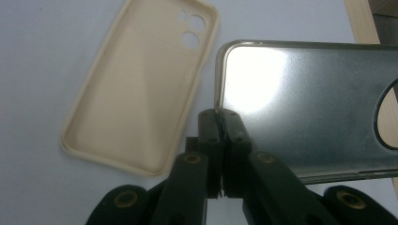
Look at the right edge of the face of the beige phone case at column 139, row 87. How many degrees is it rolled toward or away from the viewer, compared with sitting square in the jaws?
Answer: 18 degrees away.
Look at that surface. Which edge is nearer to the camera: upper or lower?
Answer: Lower.
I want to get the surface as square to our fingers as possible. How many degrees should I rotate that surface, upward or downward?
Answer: Turn it 29 degrees down.
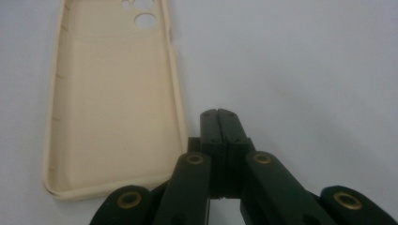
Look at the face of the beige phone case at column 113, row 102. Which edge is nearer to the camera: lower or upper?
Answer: Lower.
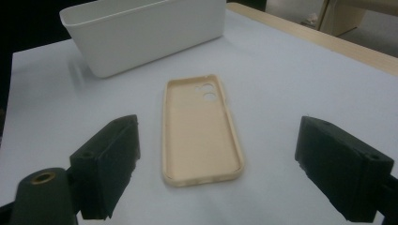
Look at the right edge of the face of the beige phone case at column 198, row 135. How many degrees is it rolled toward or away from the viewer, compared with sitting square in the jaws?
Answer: 5 degrees toward.
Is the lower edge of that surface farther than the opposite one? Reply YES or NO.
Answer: NO
